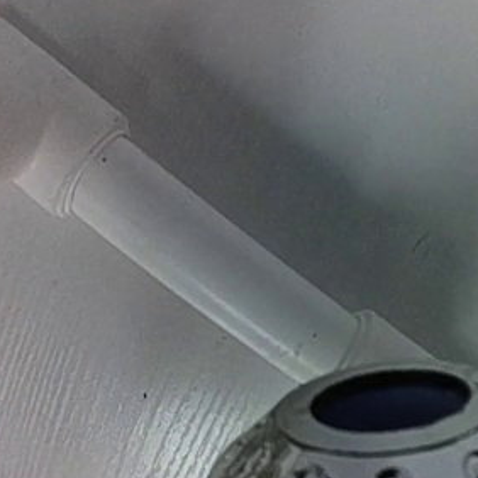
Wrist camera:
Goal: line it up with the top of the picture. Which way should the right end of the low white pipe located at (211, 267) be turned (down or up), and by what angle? turn it 38 degrees up
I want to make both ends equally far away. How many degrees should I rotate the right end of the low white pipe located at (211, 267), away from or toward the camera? turn it 2 degrees toward the camera
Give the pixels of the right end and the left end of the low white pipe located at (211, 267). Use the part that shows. (339, 364) and (86, 165)
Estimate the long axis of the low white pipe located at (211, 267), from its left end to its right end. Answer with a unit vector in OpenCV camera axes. x=0.79, y=0.62, z=0.05
